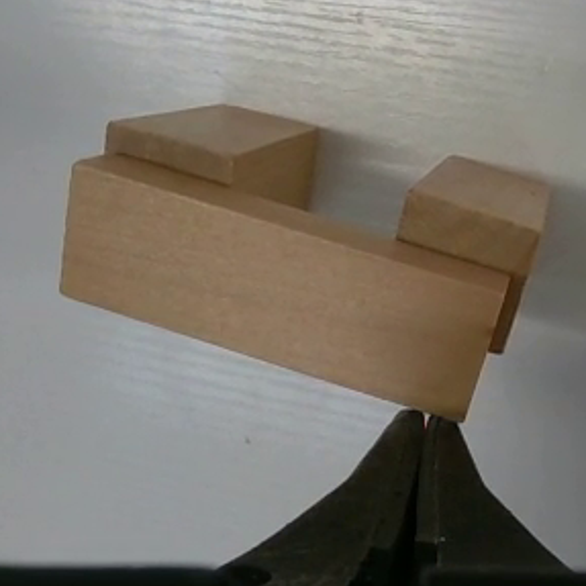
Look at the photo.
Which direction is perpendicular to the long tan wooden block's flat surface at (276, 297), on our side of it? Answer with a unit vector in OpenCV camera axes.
(-0.32, 0.26, -0.91)
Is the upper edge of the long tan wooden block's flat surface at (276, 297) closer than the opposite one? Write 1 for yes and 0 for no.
1
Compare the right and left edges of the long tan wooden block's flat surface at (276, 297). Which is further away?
the left edge
